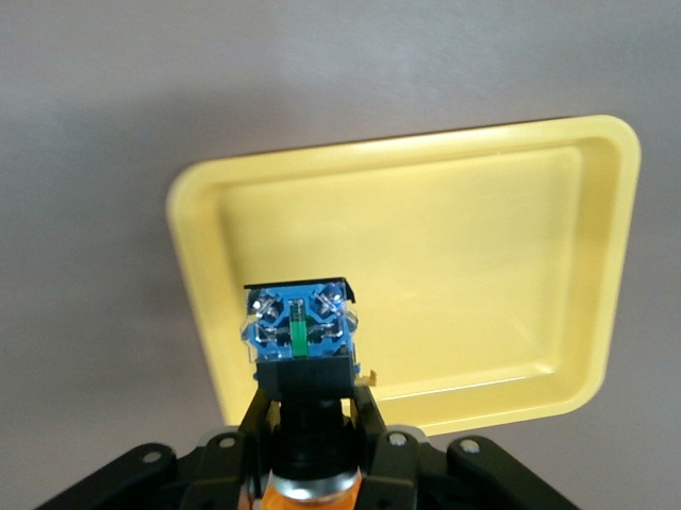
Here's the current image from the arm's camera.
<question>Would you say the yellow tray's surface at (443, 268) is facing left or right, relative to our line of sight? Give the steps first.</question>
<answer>Normal (right, down, forward): x=0.07, y=0.38, z=-0.92
Result: right</answer>
